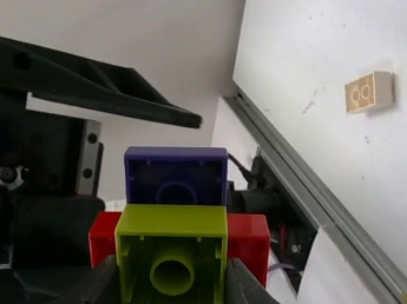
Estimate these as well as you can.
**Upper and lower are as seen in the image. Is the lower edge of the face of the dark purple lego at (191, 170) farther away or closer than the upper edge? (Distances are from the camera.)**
farther away

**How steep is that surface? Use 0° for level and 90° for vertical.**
70 degrees

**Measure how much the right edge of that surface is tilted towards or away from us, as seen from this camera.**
4 degrees towards

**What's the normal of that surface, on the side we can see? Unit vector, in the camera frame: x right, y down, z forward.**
x=-0.04, y=0.27, z=-0.96

